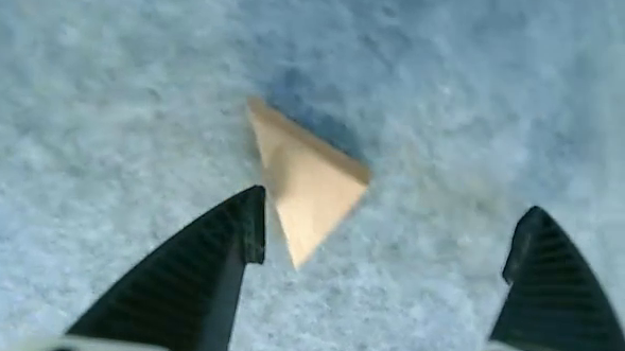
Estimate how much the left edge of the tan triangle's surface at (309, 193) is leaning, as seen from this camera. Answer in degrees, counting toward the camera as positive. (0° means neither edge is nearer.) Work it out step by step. Normal (right, down, forward): [-0.09, 0.50, -0.86]
Result: -7
